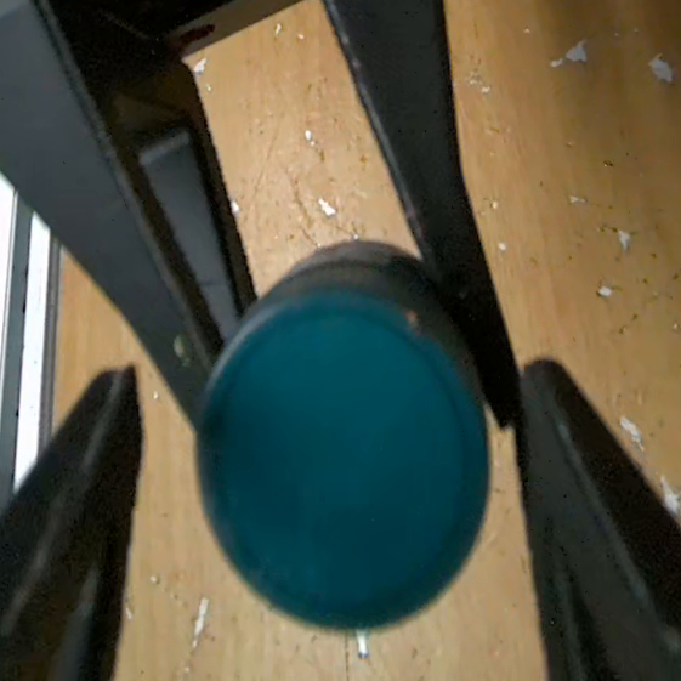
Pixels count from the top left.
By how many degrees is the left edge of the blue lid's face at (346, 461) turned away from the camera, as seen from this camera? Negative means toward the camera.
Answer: 3
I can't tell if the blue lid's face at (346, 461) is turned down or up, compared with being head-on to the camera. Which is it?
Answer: Down
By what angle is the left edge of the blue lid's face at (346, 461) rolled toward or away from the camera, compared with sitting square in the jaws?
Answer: 5 degrees away
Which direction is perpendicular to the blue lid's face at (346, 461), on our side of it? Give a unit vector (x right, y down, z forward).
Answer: x=-0.05, y=0.25, z=-0.97
